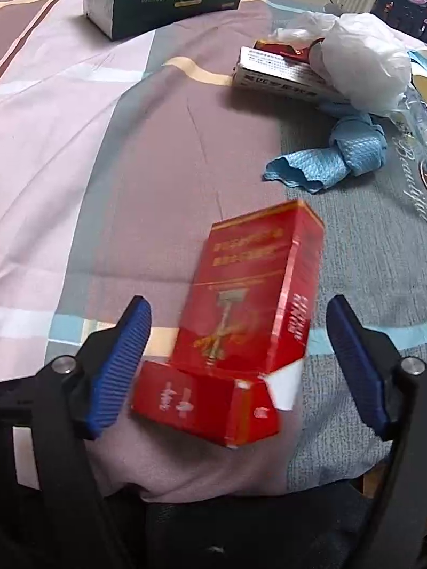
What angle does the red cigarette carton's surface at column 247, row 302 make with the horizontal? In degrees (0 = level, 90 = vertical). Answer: 51°.
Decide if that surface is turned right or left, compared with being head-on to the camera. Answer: Left.
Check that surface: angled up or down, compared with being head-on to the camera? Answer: Up.
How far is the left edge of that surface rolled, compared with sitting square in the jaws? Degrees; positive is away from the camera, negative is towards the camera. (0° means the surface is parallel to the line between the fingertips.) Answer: 39
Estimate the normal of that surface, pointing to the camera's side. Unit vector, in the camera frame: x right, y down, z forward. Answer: [-0.67, -0.43, -0.61]
